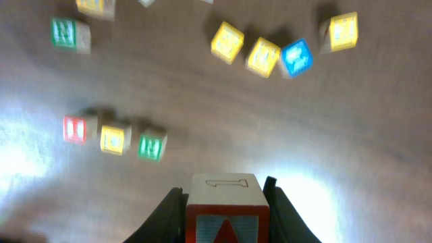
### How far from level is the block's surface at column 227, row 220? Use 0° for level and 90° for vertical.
13 deg

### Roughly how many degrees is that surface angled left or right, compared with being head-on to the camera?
Right by 3 deg

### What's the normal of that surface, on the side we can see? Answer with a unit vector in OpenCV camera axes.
x=0.00, y=0.00, z=-1.00

